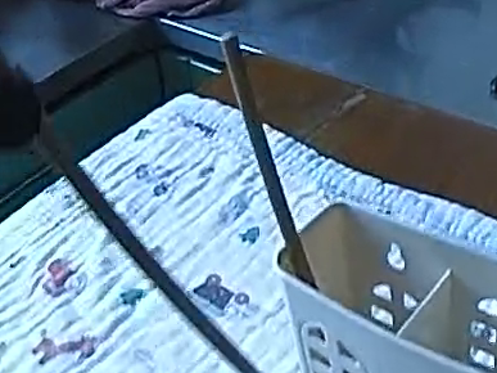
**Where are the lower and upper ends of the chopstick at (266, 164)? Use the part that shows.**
(310, 290) and (227, 36)

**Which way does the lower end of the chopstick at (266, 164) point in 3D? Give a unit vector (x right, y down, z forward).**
(0.30, 0.85, 0.43)

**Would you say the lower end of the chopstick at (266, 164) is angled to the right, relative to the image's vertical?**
Yes.

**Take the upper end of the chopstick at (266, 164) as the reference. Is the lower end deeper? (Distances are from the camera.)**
Yes.

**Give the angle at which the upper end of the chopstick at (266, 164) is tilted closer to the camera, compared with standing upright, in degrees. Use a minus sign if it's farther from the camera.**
-9

